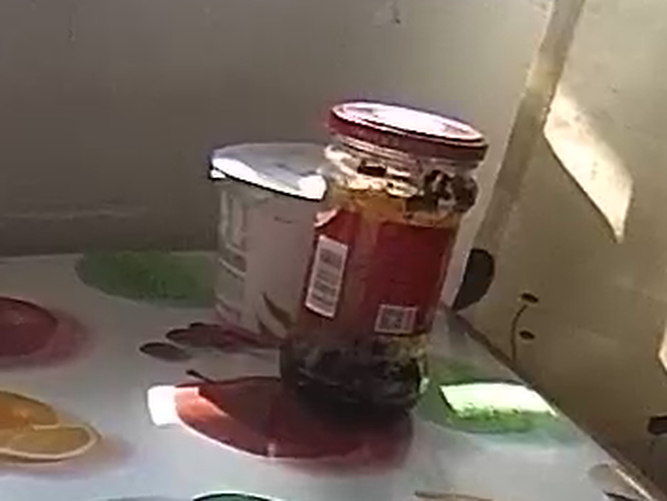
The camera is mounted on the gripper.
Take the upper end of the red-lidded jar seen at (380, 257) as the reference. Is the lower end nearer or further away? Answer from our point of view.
Further away.

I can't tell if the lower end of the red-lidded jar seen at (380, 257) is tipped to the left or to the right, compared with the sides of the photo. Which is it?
To the left.

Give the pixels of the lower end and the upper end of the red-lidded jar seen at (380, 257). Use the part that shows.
(346, 407) and (415, 108)

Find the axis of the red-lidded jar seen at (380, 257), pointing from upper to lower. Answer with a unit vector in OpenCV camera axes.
x=-0.18, y=0.94, z=0.28

